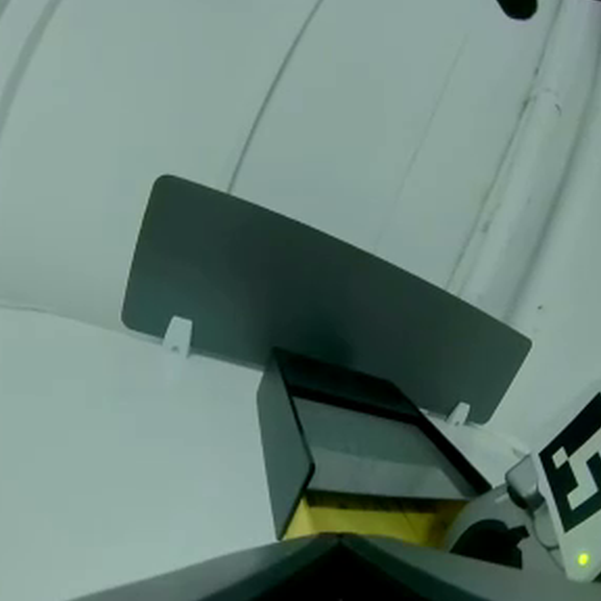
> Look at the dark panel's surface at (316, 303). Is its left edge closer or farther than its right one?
closer
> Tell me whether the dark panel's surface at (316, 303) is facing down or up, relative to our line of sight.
down
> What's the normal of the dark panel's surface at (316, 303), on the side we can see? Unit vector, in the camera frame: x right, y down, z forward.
[0.16, 0.21, -0.96]
